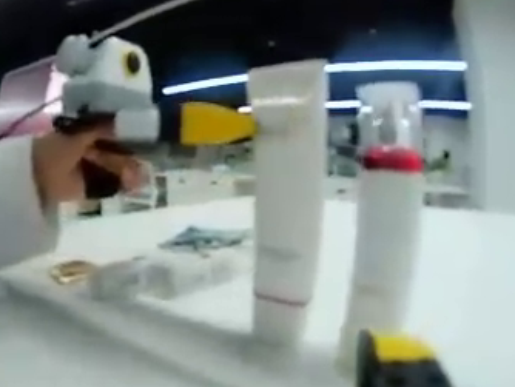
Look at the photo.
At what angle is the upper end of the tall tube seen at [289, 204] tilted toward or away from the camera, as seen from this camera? Toward by 5°.
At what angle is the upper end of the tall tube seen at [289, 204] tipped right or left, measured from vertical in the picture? Right by 2°.
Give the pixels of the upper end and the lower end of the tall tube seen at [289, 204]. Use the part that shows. [287, 60] and [275, 347]
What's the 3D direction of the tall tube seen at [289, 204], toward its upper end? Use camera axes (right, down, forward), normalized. x=0.03, y=-1.00, z=-0.04
